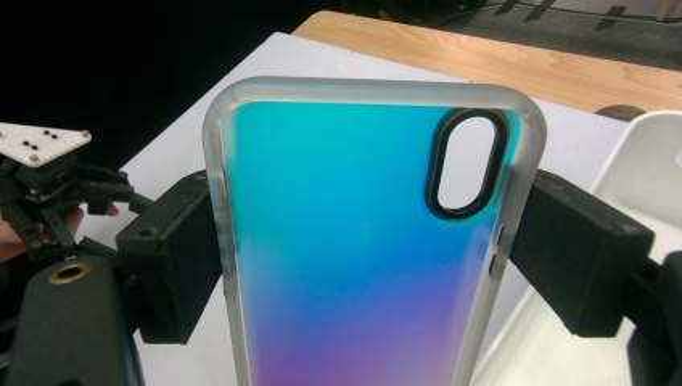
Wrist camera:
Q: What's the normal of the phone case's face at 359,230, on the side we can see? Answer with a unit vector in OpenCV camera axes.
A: x=0.01, y=0.42, z=-0.91
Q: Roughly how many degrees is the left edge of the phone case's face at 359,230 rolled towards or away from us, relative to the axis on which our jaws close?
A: 0°
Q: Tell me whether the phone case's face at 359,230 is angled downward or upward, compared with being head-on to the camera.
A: Down
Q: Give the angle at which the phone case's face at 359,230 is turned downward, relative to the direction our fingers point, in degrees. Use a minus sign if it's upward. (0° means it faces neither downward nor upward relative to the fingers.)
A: 7
